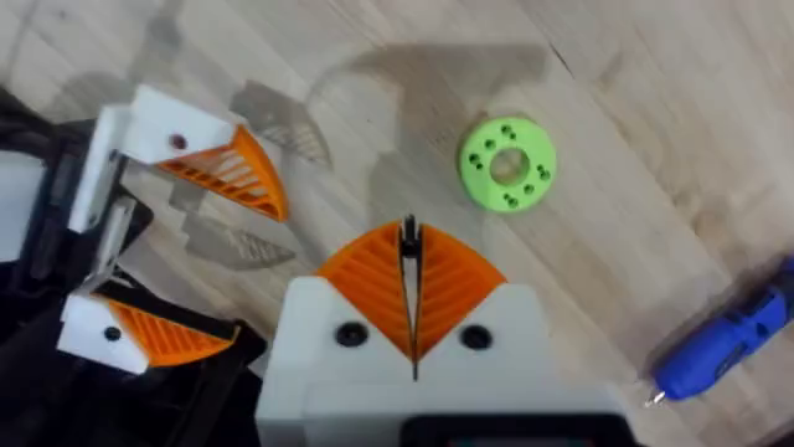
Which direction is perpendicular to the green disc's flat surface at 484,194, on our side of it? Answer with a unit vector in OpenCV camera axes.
x=0.02, y=0.31, z=-0.95
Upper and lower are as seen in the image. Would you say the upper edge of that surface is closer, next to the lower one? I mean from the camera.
Yes
